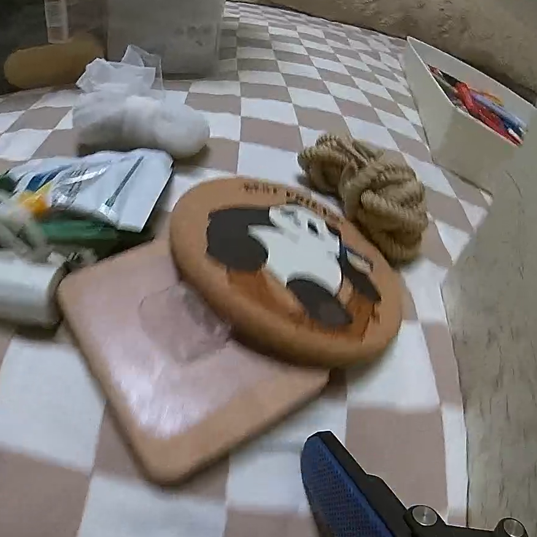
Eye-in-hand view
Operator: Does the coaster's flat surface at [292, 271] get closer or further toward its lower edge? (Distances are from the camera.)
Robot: closer
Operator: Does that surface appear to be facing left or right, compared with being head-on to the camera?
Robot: right
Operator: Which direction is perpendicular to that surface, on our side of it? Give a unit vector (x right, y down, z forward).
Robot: (0.39, -0.72, -0.57)
